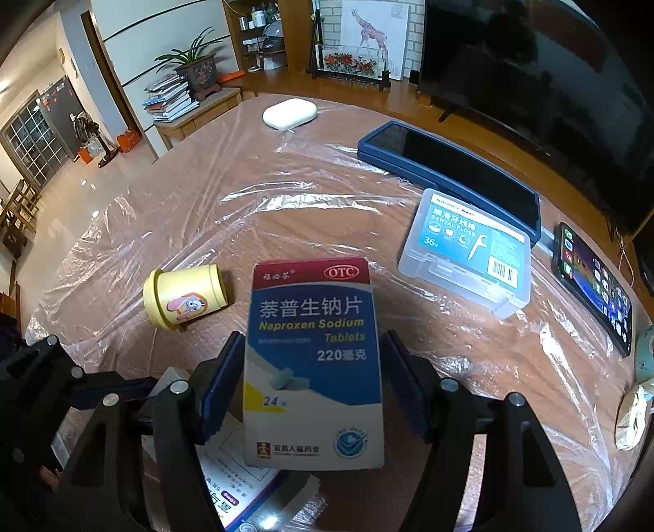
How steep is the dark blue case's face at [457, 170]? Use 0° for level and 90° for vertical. 3°
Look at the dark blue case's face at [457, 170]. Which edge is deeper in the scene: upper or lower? upper
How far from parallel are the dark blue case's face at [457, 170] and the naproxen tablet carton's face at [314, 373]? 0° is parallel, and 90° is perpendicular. 1°
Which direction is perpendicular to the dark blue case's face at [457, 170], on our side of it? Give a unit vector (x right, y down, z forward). (-0.01, -0.54, -0.84)
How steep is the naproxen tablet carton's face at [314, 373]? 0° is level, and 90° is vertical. 2°
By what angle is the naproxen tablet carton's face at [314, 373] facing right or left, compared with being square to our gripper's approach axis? 4° left
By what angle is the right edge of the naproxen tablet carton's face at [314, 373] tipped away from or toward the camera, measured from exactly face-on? 3° toward
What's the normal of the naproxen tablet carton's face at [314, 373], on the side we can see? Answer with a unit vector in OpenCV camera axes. (-0.02, -0.52, -0.86)
